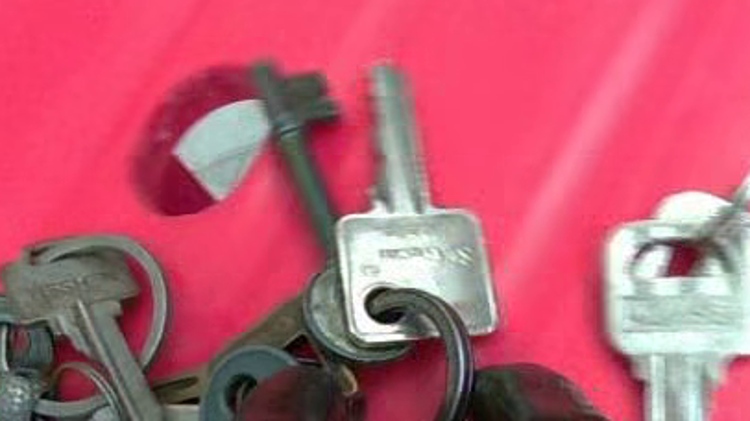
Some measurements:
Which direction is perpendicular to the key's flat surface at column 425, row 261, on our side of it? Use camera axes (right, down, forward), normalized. x=0.12, y=-0.49, z=-0.87
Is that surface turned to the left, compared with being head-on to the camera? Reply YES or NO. NO
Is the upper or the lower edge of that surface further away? upper
